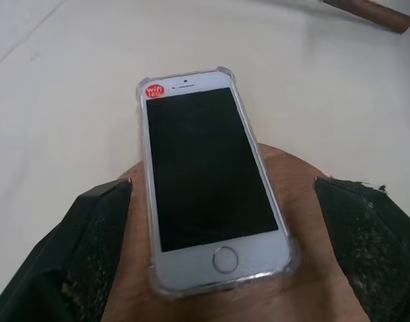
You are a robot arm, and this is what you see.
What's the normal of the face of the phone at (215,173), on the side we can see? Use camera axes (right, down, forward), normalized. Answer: x=-0.01, y=-0.53, z=-0.85
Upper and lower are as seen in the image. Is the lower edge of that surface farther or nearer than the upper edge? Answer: Nearer
